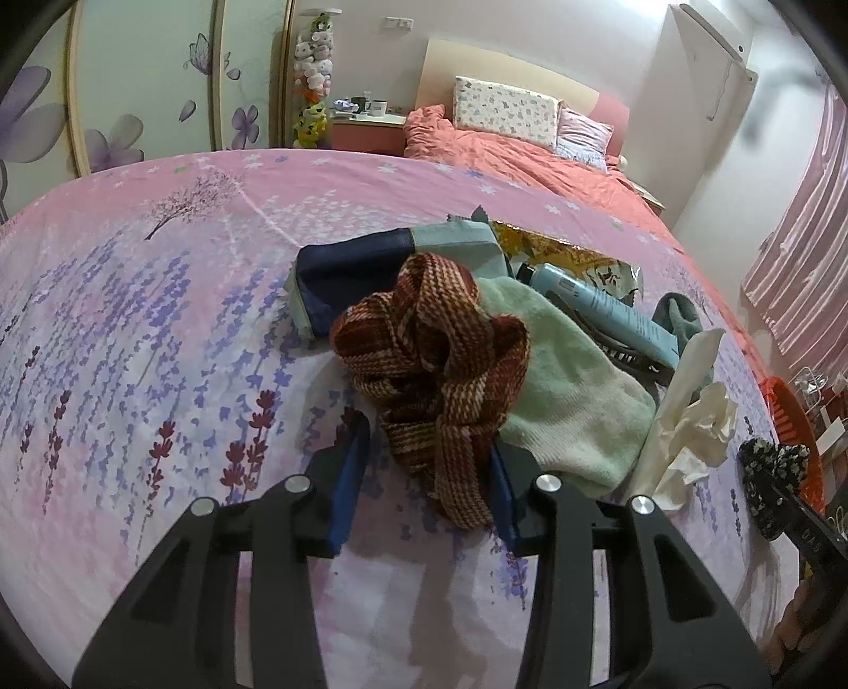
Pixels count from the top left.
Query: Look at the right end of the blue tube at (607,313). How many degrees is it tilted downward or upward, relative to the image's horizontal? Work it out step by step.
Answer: Ends: right (678,362); left (532,269)
Result: downward by 33 deg
